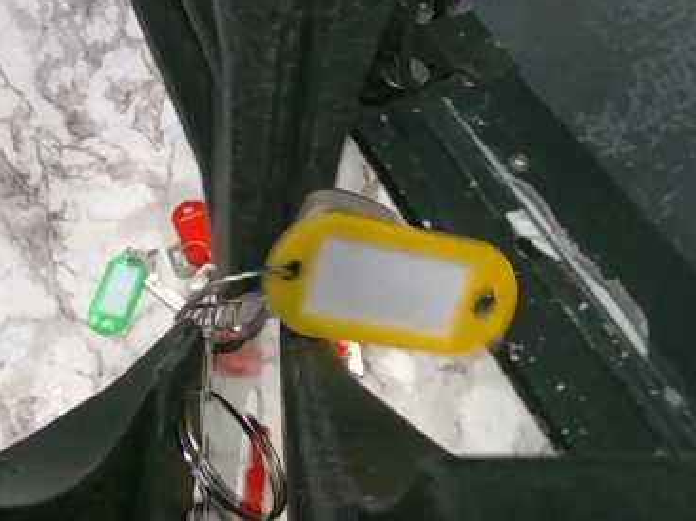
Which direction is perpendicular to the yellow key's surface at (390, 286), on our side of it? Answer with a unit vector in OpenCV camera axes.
x=0.37, y=0.38, z=-0.85
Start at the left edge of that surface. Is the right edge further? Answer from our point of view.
yes
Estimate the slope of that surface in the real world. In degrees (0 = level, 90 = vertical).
58 deg
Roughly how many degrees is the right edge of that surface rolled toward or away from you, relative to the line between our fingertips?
17 deg away
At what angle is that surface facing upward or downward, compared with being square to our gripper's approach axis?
28 deg up
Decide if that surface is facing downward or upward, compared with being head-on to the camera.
down
